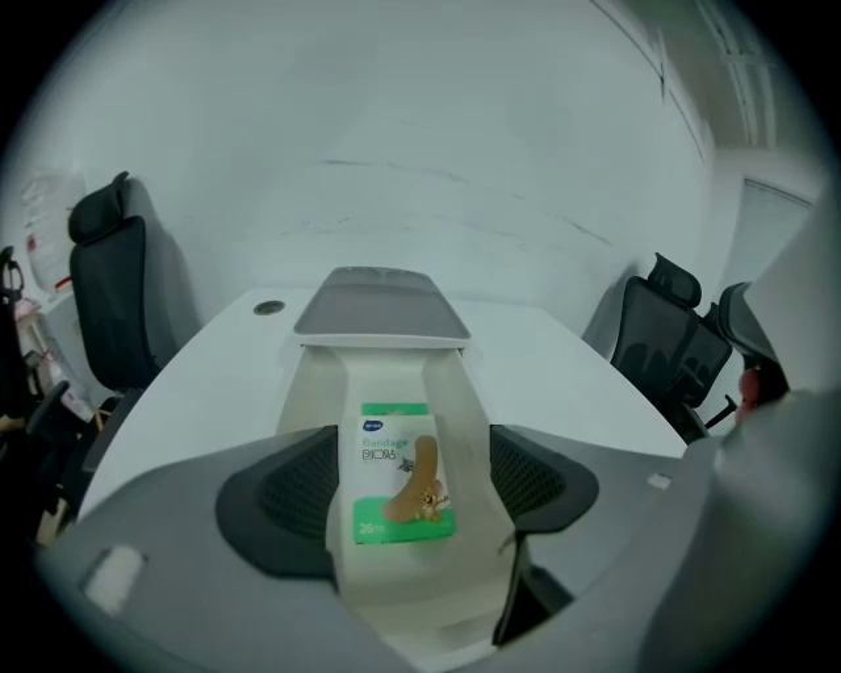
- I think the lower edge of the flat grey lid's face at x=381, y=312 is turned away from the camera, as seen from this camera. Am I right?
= no
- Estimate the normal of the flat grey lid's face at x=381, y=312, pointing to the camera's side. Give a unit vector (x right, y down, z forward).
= x=0.16, y=-0.82, z=-0.54
